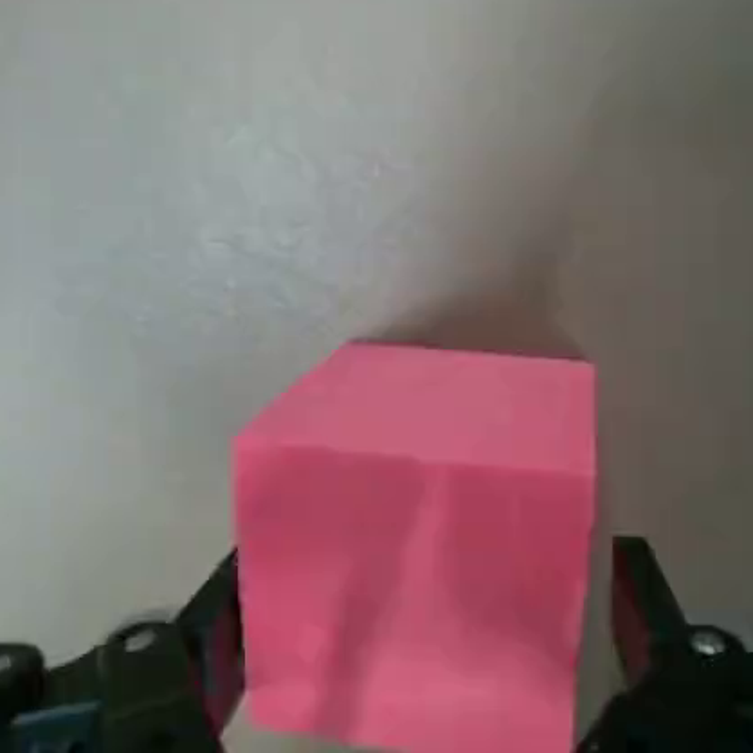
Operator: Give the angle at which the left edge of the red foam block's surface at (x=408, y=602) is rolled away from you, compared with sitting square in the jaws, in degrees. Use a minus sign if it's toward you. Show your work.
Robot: Normal (right, down, forward): [-0.27, 0.33, -0.90]
Line between the fingertips: [0.99, 0.00, -0.17]
Result: 7
